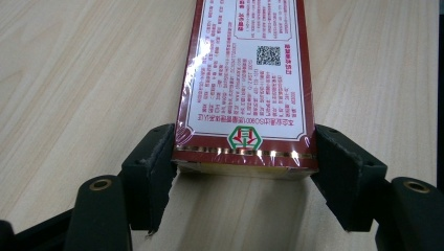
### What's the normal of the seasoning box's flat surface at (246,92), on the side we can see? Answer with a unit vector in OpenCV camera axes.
(-0.03, -0.36, -0.93)

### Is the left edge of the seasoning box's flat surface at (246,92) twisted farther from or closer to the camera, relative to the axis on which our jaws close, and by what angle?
Farther by 2 deg

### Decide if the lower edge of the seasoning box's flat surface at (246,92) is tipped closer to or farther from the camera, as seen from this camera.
Closer

